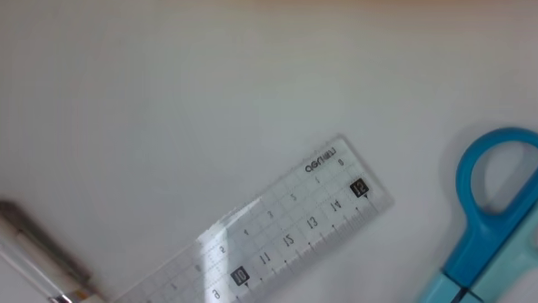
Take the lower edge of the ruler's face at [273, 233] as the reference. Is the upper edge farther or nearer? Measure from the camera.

Nearer.

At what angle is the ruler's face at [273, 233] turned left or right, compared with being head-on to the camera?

7° left.

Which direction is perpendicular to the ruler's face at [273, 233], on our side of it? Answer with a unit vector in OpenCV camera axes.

x=-0.12, y=0.11, z=-0.99

